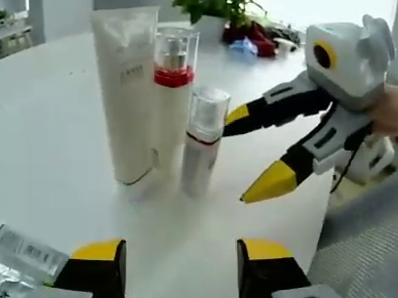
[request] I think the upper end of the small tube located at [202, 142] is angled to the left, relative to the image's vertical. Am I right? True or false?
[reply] false
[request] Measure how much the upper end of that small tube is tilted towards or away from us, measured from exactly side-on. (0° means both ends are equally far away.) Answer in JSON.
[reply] {"direction": "towards", "degrees": 36}
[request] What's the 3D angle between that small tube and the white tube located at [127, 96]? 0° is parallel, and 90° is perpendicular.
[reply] 3 degrees
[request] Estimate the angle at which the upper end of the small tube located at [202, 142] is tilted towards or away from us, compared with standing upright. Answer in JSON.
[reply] {"direction": "away", "degrees": 4}
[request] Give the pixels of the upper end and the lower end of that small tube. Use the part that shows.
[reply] [211, 87] and [191, 196]
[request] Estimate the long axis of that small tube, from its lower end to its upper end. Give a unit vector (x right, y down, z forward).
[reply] (0.14, -0.81, -0.58)
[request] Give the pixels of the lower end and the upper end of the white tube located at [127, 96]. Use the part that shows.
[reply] [135, 184] and [125, 8]
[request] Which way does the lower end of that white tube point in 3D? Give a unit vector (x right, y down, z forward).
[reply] (-0.12, 0.77, 0.62)
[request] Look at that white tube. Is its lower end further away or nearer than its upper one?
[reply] further away
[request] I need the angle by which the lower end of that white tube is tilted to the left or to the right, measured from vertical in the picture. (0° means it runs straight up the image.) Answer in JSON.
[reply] {"direction": "right", "degrees": 3}
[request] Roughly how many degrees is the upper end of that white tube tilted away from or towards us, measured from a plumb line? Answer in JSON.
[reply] {"direction": "away", "degrees": 1}
